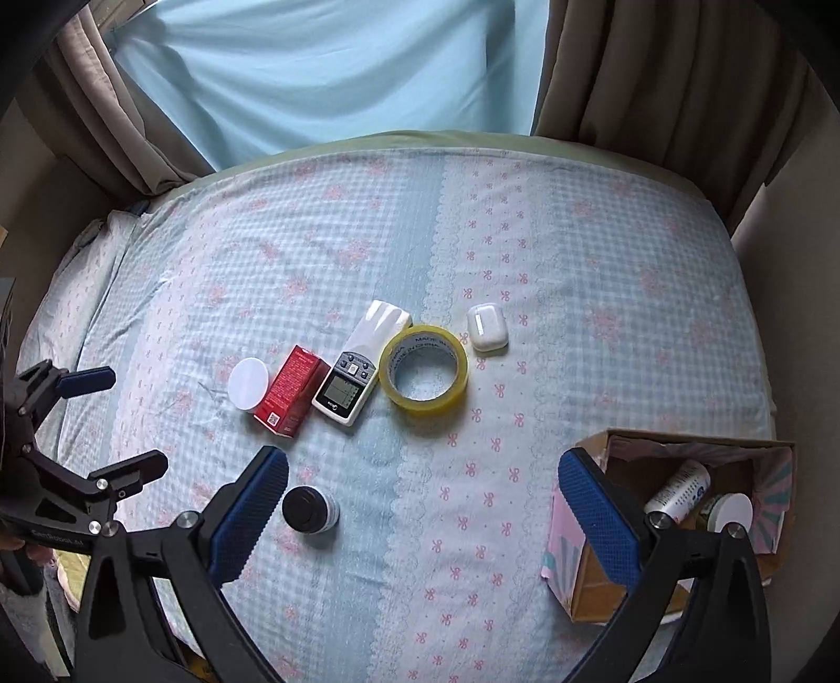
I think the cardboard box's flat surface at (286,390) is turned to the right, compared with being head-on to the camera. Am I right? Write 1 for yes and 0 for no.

0

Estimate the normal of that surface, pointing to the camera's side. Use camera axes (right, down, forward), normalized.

(-0.11, -0.38, -0.92)

